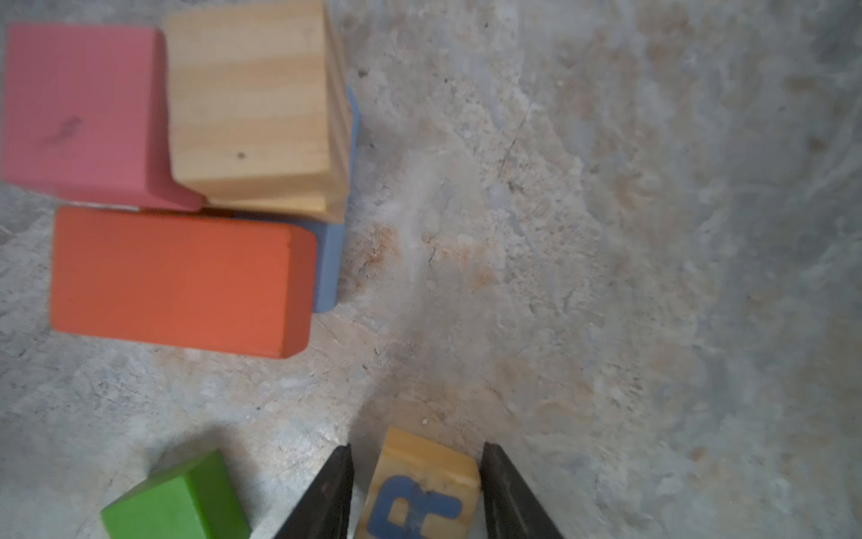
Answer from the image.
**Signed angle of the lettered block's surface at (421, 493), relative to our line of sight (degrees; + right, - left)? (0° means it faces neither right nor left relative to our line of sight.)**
0

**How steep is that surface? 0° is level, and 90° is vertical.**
4°

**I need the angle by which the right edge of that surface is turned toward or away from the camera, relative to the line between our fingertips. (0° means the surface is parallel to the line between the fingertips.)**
toward by 2°

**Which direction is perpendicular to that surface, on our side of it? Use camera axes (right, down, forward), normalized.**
x=0.03, y=-0.09, z=-1.00

